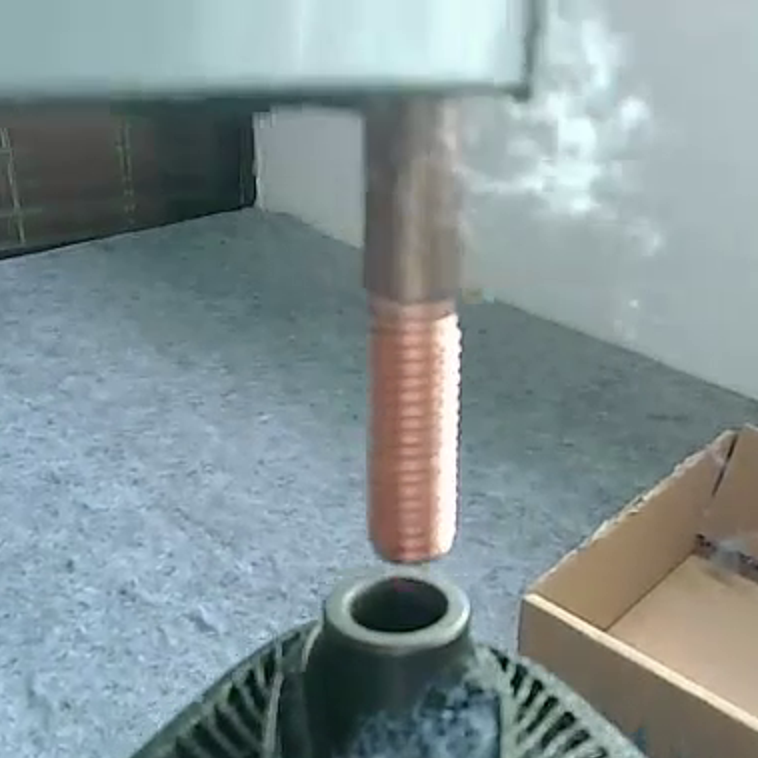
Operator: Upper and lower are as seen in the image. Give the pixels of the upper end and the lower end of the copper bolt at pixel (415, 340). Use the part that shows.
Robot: (414, 98) and (417, 563)
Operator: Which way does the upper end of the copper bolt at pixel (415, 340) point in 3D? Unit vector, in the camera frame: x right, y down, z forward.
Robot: x=-0.01, y=-0.98, z=-0.22
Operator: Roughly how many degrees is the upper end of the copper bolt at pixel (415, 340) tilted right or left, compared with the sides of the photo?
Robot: 0 degrees.
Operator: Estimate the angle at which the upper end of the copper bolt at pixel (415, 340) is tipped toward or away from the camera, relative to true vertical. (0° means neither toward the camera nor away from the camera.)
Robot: 14 degrees away from the camera.
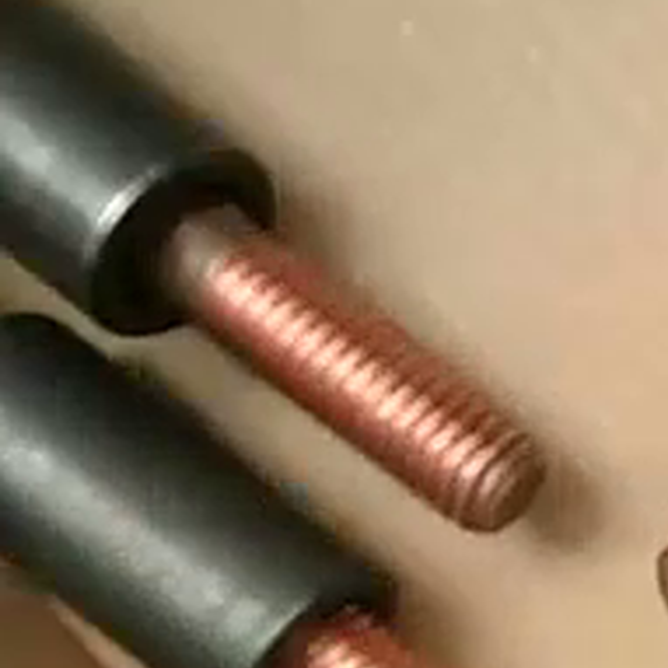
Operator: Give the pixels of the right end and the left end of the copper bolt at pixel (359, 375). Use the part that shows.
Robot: (526, 504) and (174, 231)
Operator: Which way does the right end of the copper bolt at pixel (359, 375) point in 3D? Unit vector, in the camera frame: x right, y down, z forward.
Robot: x=0.71, y=0.58, z=-0.39
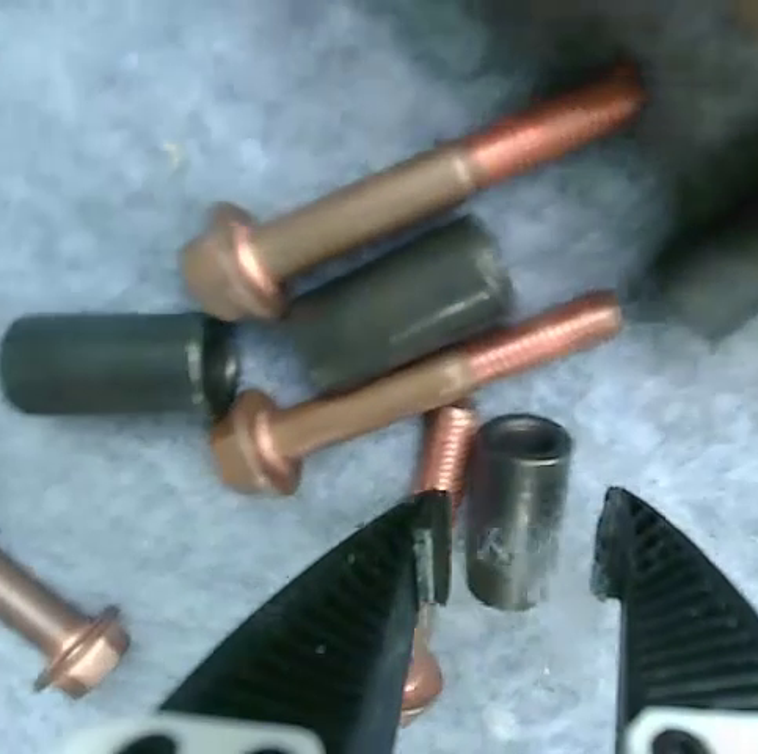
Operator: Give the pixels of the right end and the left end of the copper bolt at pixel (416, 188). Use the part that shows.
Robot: (641, 86) and (190, 290)
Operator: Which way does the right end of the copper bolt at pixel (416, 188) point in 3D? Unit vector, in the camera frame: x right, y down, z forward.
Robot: x=0.89, y=-0.39, z=-0.23
